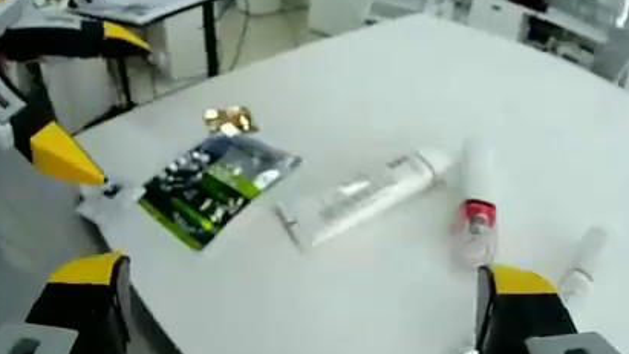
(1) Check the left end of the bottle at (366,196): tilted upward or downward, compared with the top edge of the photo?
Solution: down
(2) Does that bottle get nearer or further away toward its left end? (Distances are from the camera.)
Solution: nearer
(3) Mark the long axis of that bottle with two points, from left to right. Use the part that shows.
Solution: (285,232) and (446,155)
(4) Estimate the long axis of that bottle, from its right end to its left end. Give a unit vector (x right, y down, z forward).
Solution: x=-0.89, y=0.36, z=-0.28
